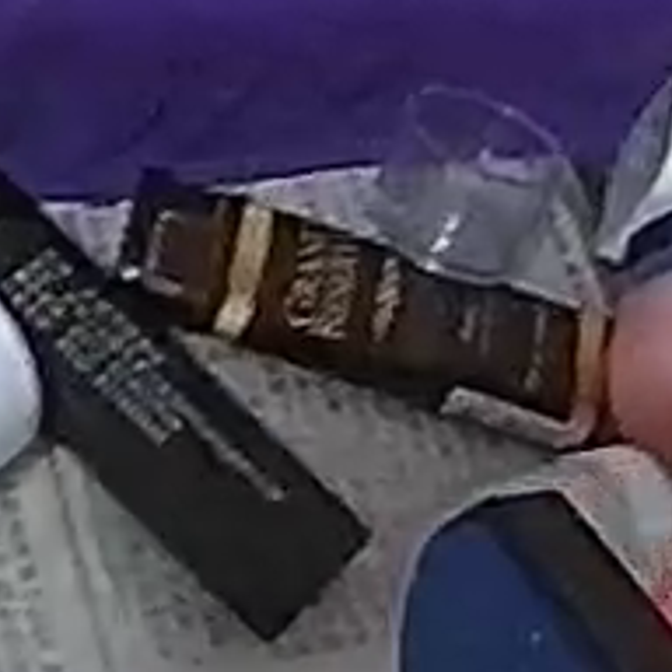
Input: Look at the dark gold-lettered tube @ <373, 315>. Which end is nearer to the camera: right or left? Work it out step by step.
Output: Ends: right <626, 390>; left <119, 237>
Axis, left to right (right, down, forward): x=0.93, y=0.29, z=0.24
Result: The left end.
